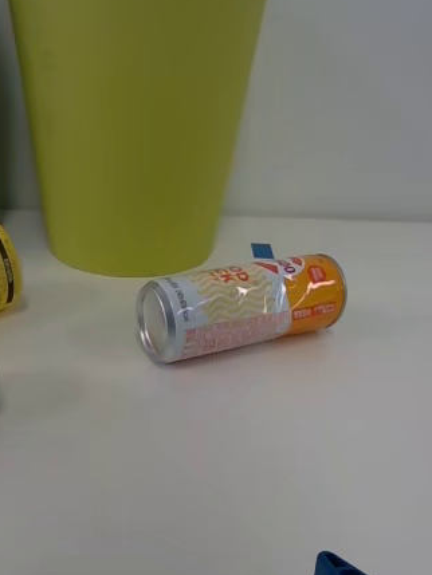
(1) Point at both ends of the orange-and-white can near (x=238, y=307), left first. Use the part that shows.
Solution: (x=139, y=332) and (x=345, y=281)
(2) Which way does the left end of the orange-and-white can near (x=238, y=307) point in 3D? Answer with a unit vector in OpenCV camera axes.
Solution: (-0.86, 0.18, -0.48)
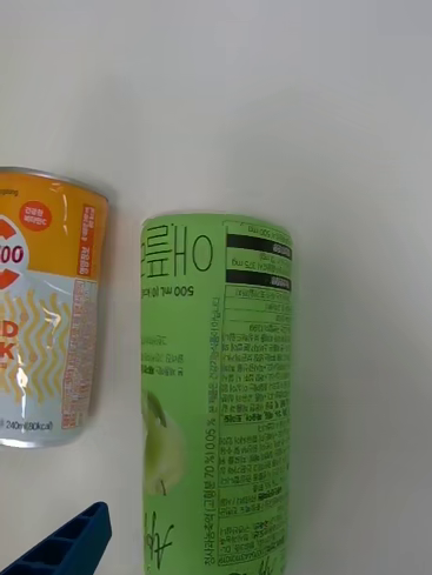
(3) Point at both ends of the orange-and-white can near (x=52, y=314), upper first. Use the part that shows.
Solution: (x=59, y=176) and (x=46, y=445)
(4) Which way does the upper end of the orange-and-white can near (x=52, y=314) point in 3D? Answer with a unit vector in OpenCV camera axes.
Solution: (0.11, -0.99, 0.03)
